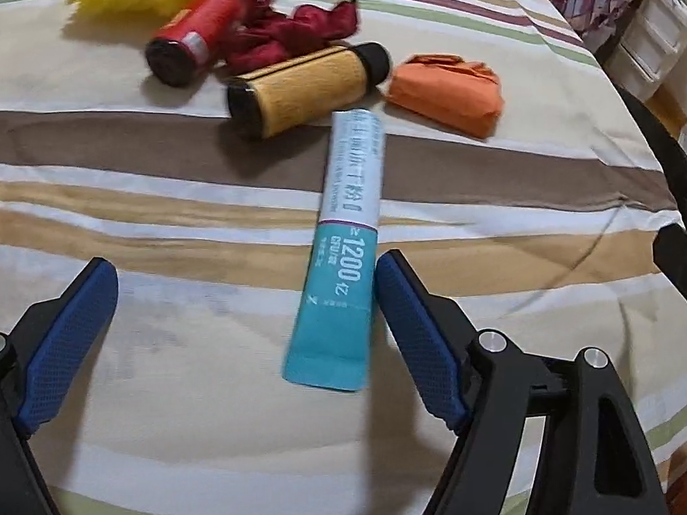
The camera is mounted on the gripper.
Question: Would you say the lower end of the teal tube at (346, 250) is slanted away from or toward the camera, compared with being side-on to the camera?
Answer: Toward the camera

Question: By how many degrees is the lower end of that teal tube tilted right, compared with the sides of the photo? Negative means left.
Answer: -7

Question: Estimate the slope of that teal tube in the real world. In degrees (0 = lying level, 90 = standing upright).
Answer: 4°

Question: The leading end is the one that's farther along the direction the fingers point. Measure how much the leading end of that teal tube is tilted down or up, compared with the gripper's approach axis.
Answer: 43° up

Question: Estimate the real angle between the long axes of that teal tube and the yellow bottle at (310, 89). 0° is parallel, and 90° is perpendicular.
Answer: 46°

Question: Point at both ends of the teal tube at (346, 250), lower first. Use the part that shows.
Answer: (324, 389) and (359, 109)

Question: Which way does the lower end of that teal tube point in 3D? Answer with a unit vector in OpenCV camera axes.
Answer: (-0.11, 0.94, -0.33)

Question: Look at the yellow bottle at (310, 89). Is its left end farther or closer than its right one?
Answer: Closer

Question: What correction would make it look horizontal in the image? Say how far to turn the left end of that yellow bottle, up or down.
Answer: Turn it 21° up

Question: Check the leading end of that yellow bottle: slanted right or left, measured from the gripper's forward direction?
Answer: Right

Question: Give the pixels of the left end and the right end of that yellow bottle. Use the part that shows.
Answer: (231, 120) and (390, 58)

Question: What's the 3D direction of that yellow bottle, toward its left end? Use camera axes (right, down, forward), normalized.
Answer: (-0.73, 0.49, -0.48)

